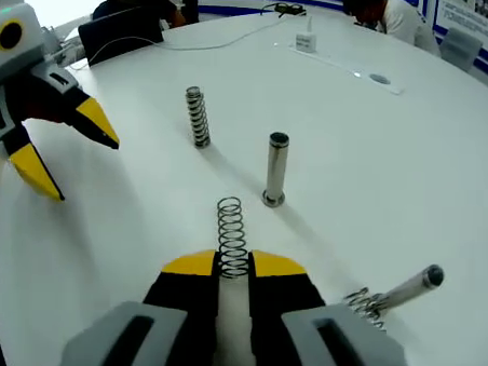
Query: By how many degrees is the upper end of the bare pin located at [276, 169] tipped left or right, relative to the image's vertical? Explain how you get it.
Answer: Ends: upper [280, 132]; lower [271, 207]
Result: 7 deg right
